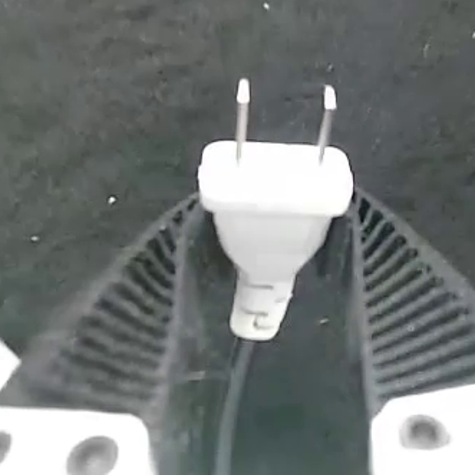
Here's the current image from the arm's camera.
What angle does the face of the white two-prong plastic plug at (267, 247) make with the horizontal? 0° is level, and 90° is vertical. 56°
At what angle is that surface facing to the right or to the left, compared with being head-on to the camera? 0°
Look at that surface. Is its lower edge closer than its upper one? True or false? False
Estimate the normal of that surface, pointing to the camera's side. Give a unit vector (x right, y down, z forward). x=-0.04, y=0.72, z=-0.70
